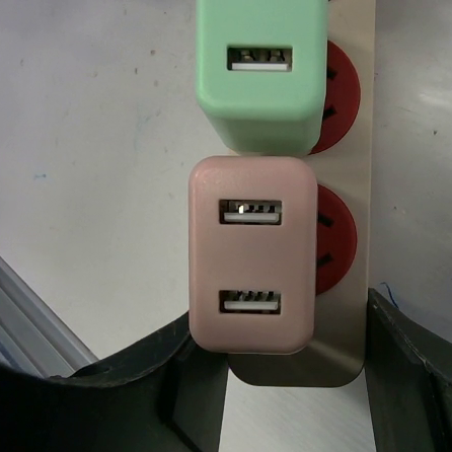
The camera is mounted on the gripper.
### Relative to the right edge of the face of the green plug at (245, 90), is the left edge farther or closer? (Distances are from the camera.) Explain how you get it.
Normal (right, down, forward): (-0.27, 0.00, -0.96)
Result: farther

